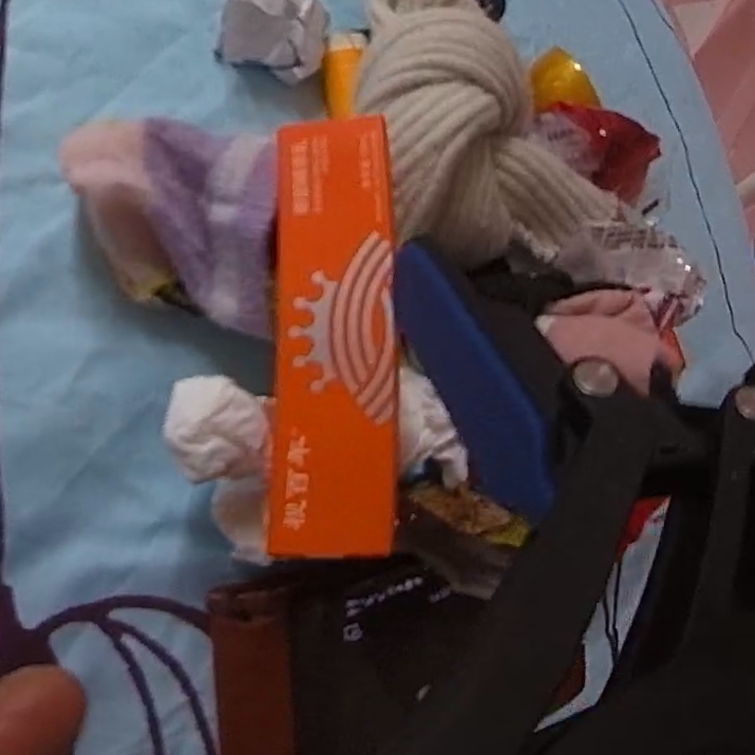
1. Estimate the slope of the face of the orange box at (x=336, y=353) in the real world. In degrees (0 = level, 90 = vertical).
38°
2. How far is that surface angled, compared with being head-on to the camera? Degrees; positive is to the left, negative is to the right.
5
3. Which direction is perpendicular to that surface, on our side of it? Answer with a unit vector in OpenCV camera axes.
[-0.03, -0.07, -1.00]
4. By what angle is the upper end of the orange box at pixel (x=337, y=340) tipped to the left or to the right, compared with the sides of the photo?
right by 1°
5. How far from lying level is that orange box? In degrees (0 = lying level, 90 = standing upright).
5°
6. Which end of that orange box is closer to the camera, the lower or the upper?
lower
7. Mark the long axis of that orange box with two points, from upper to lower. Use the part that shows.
(x=333, y=119) and (x=325, y=558)
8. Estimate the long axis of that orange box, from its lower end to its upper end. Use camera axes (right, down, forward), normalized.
[-0.02, -1.00, 0.08]
